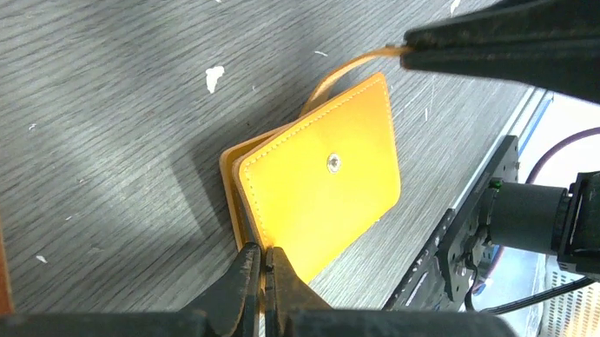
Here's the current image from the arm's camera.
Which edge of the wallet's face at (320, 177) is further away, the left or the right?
right
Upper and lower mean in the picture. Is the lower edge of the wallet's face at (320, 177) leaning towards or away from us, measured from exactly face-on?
away
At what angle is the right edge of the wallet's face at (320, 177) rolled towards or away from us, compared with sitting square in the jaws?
43 degrees away
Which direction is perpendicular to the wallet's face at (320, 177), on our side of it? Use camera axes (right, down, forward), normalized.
(0.75, 0.11, -0.66)
